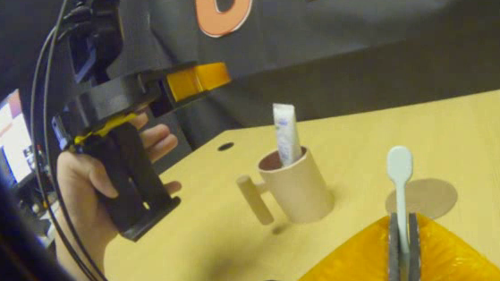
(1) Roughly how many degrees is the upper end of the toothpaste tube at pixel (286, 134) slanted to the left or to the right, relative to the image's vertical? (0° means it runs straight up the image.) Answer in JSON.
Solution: {"direction": "left", "degrees": 6}
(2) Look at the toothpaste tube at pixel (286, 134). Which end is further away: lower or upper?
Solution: lower
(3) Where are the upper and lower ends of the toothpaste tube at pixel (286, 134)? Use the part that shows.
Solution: (284, 103) and (290, 165)
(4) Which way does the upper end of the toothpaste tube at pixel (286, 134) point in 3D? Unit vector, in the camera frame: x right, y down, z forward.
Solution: [-0.11, -0.95, -0.28]
